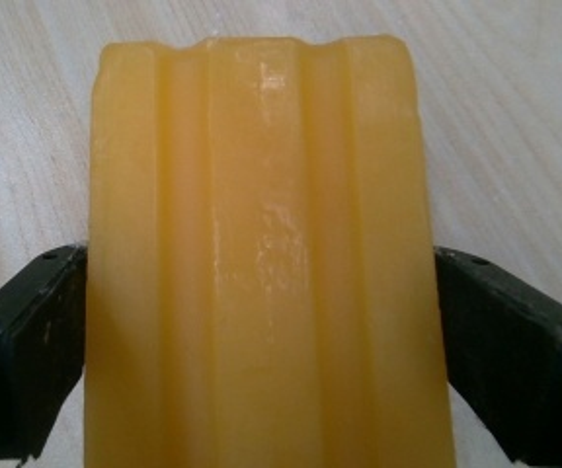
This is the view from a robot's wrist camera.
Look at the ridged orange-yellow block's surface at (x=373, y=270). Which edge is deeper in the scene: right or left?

Right

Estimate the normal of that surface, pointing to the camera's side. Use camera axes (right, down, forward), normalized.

[0.15, -0.16, -0.98]

